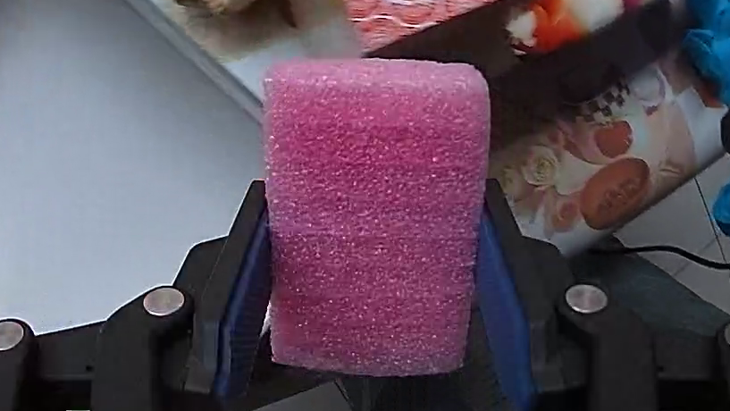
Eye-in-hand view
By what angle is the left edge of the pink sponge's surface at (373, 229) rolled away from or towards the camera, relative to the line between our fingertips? Towards the camera by 1 deg.
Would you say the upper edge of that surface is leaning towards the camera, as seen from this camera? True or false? True.
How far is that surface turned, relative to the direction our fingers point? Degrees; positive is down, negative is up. -10
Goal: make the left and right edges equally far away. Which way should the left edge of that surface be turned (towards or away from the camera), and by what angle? Turn it away from the camera by 2 deg.
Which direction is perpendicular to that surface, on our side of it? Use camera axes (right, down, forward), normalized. [0.02, 0.36, -0.93]
